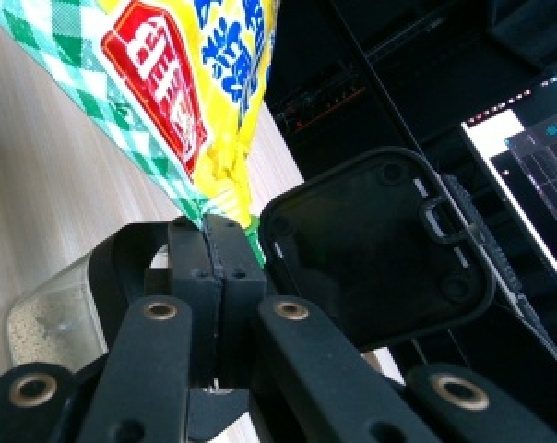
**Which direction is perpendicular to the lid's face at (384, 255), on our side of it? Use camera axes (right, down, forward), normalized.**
[-0.25, -0.05, -0.97]

